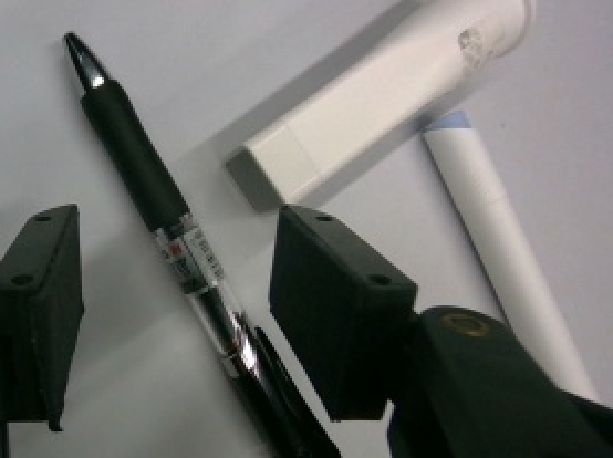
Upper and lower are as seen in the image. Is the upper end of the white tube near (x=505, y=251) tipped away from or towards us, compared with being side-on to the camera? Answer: towards
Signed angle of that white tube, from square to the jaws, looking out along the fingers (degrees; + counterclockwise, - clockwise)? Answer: 28
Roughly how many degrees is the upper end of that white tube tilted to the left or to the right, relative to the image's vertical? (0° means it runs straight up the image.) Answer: left by 26°
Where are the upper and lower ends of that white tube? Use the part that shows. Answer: (x=441, y=119) and (x=580, y=401)
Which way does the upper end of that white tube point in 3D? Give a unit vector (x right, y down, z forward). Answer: x=-0.44, y=-0.89, z=-0.12
